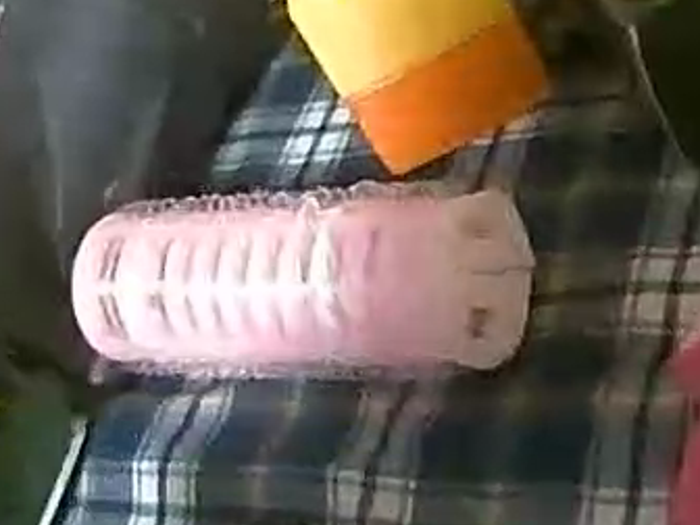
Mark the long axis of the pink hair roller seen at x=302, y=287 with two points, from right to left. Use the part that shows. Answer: x=532, y=270 and x=73, y=301
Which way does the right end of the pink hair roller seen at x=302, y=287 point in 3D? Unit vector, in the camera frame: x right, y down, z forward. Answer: [0.83, -0.07, -0.56]
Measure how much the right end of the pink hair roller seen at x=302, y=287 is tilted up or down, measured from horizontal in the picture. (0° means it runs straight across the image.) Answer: up by 4 deg
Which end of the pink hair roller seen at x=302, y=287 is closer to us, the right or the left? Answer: the right end
